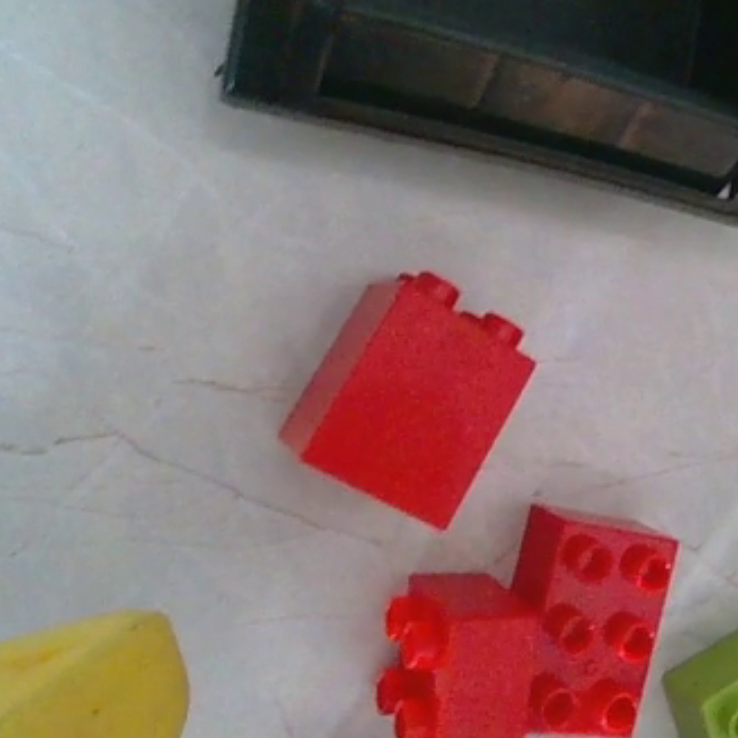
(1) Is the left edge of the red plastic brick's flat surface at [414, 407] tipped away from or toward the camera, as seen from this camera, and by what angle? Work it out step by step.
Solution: Normal (right, down, forward): (0.21, 0.07, -0.98)
Result: toward by 15 degrees
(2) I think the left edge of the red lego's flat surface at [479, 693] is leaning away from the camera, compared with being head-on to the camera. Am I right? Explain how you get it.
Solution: Normal (right, down, forward): (0.20, 0.07, -0.98)
Result: no
